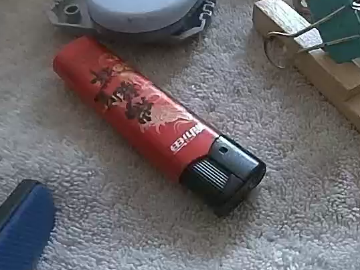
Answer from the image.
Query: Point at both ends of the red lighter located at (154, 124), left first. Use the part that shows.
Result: (63, 46) and (249, 198)
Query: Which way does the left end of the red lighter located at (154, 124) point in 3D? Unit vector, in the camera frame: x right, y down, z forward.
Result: x=-0.71, y=-0.56, z=0.44
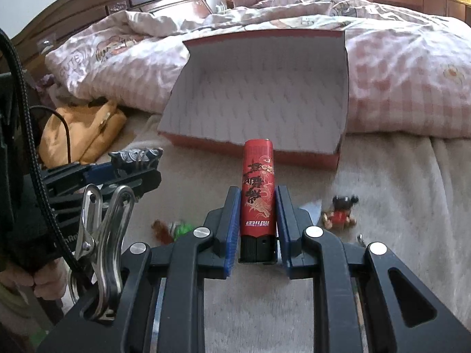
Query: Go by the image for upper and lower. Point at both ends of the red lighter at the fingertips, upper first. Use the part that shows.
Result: (258, 139) and (258, 263)
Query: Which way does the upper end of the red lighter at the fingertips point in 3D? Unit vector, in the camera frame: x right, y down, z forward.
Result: x=0.07, y=-0.83, z=0.55
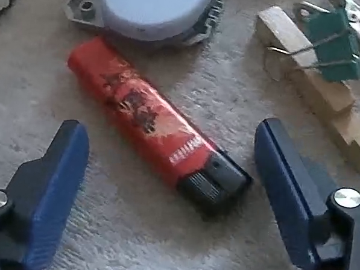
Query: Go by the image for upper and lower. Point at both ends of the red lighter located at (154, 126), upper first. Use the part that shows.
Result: (77, 45) and (233, 204)
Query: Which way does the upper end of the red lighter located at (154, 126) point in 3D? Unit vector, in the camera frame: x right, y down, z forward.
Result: x=-0.67, y=-0.66, z=0.33
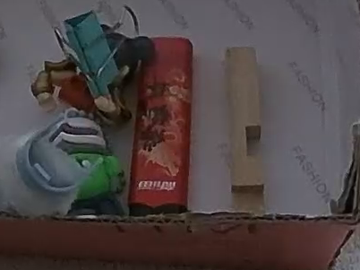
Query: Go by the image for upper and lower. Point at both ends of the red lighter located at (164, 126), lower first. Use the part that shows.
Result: (156, 217) and (170, 36)
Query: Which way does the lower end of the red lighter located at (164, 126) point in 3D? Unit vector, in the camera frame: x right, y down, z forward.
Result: x=-0.06, y=0.90, z=-0.43
